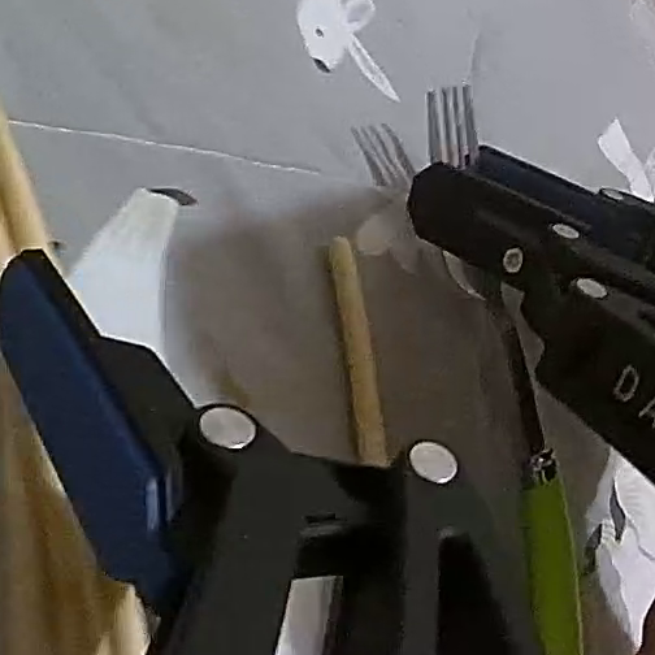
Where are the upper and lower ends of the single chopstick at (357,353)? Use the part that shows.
(336,237) and (370,469)
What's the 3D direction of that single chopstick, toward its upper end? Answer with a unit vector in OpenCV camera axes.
x=-0.21, y=-0.93, z=0.31
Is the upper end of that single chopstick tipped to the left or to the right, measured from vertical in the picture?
To the left.
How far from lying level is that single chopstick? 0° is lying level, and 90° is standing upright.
1 degree.
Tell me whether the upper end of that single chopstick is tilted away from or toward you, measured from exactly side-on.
Away from me.
